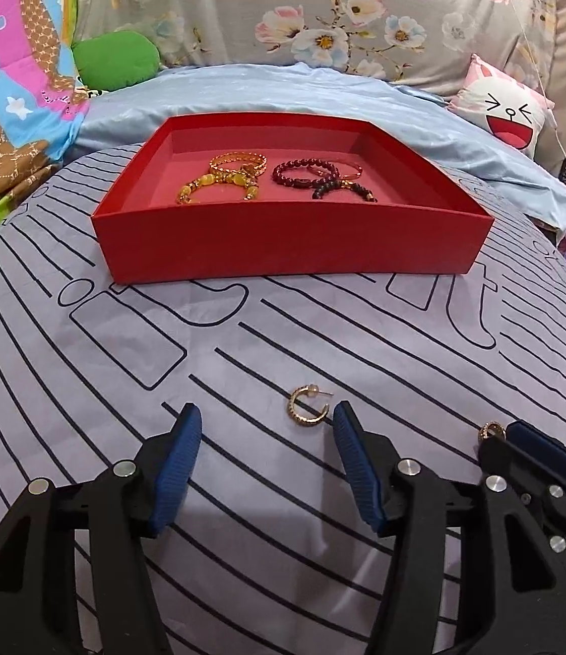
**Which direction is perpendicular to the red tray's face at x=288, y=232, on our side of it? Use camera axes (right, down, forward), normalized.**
x=0.13, y=0.80, z=-0.59

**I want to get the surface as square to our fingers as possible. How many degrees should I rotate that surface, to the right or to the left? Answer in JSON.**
{"turn": "left", "degrees": 7}

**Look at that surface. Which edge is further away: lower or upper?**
Lower

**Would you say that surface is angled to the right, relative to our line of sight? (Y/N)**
Y

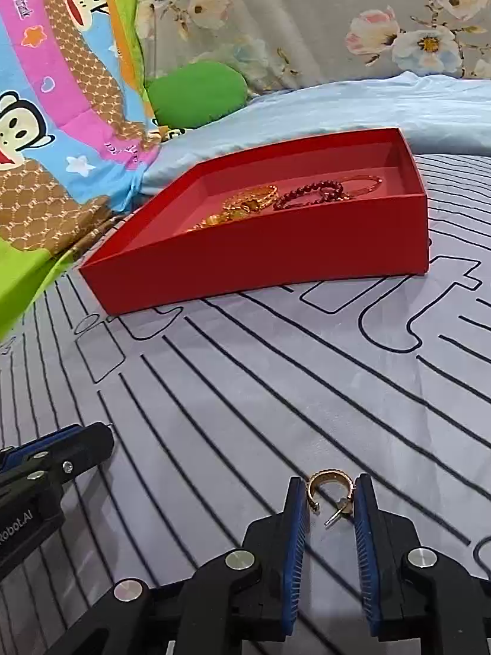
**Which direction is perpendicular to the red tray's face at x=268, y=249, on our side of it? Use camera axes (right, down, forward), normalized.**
x=-0.23, y=0.70, z=-0.68

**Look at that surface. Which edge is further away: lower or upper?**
Lower

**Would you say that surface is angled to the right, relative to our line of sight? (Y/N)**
N

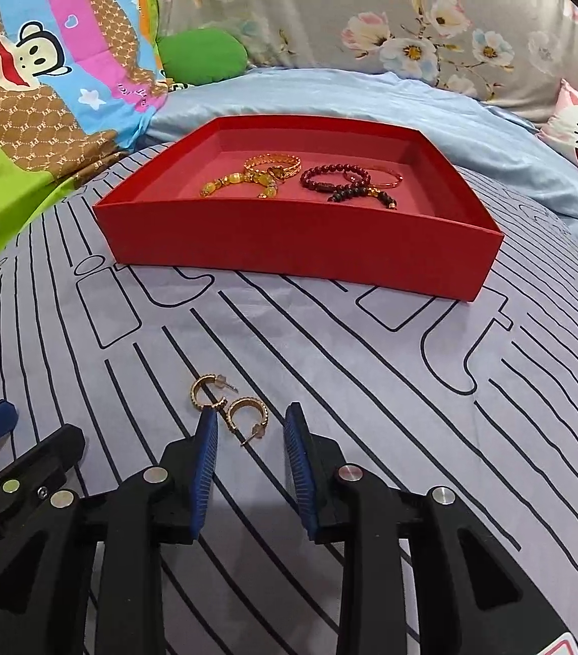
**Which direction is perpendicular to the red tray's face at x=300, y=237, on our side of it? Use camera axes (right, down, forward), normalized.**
x=-0.17, y=0.78, z=-0.60

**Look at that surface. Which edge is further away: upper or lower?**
Lower

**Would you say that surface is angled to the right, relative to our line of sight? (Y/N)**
N

